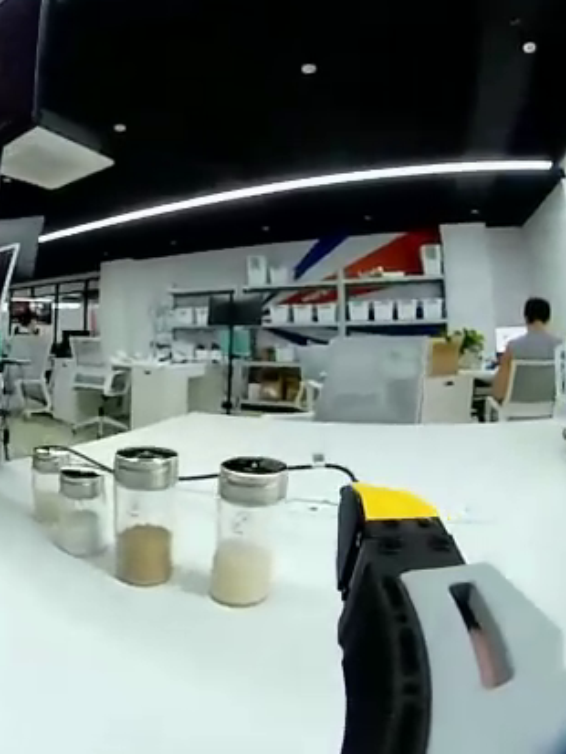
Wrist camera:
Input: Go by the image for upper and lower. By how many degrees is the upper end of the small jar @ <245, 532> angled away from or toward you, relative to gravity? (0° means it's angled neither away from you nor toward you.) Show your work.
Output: Ends: upper <250, 457>; lower <237, 605>
Axis, lower to upper (right, down, forward): [0.00, -1.00, -0.08]
Up: [0.01, -1.00, -0.07]
Result: 0 deg
